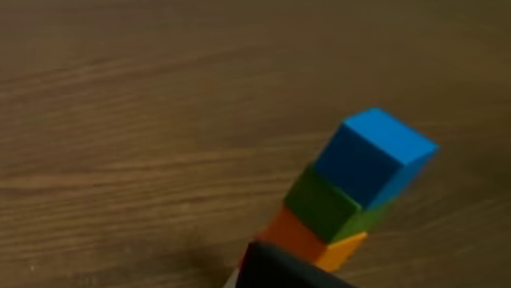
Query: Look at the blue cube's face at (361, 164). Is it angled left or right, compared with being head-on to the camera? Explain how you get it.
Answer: Normal (right, down, forward): (-0.65, 0.22, -0.73)
Result: Left
